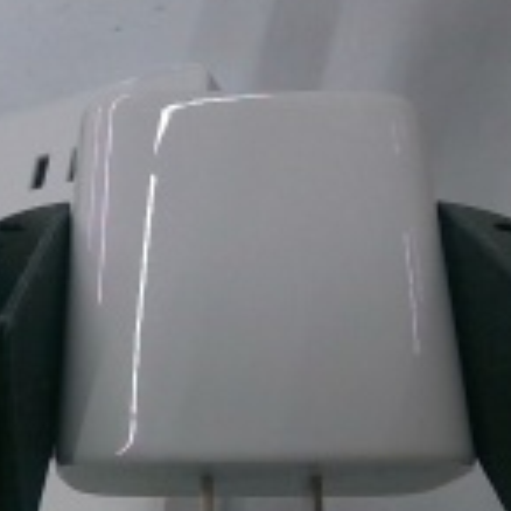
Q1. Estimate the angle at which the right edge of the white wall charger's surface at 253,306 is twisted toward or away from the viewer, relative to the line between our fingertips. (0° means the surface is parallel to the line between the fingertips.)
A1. 0°

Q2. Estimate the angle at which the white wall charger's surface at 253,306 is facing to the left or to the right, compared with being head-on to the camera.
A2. 5° to the right

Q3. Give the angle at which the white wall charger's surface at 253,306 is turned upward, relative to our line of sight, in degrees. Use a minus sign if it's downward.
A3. 23

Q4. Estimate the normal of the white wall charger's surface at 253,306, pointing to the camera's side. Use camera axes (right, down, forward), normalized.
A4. x=0.08, y=-0.45, z=-0.89

